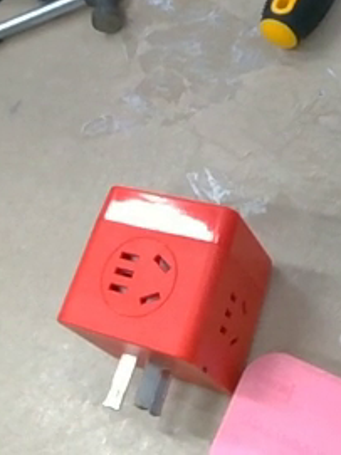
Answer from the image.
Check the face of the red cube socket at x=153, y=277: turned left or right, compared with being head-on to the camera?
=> Left
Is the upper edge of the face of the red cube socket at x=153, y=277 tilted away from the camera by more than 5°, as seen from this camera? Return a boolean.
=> True
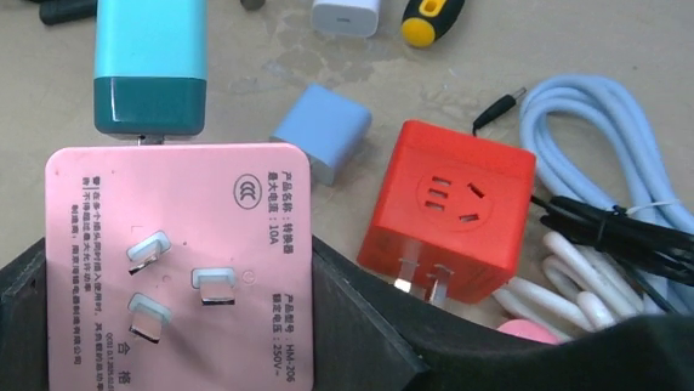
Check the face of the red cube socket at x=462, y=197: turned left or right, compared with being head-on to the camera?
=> Right
